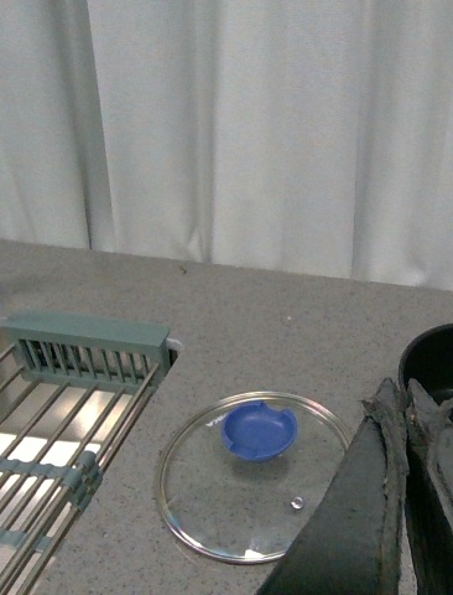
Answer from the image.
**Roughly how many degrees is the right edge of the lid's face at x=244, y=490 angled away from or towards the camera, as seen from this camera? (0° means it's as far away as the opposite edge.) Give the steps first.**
Normal (right, down, forward): x=-0.08, y=-0.85, z=-0.52
Result: Towards by 6 degrees.

